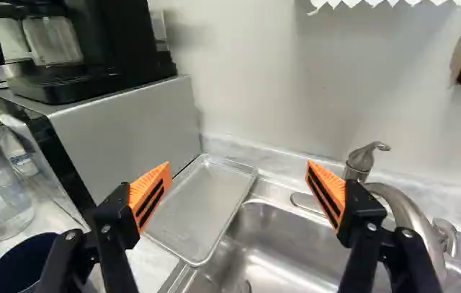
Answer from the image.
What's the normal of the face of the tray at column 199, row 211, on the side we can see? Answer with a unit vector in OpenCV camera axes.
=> [-0.04, -0.86, -0.51]
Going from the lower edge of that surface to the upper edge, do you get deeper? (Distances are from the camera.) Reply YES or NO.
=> YES
